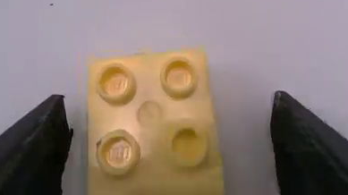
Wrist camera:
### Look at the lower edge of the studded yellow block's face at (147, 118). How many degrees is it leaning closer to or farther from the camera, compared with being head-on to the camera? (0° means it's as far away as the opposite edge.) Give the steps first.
Normal (right, down, forward): [0.03, -0.11, -0.99]
Result: closer by 3°

